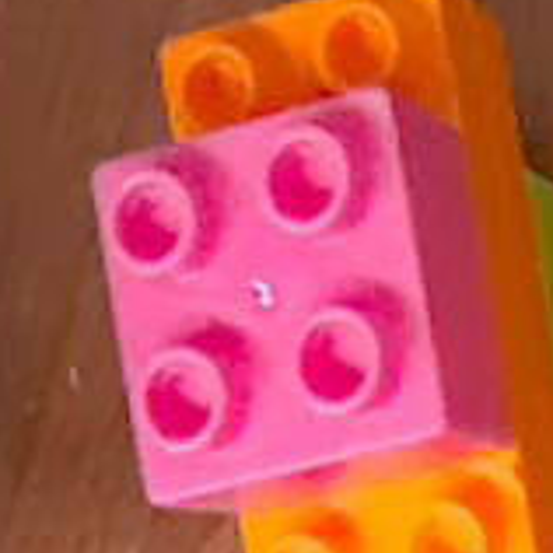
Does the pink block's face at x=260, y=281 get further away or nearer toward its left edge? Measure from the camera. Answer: further away
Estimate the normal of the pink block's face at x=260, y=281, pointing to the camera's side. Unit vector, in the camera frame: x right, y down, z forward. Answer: x=-0.41, y=-0.11, z=-0.91
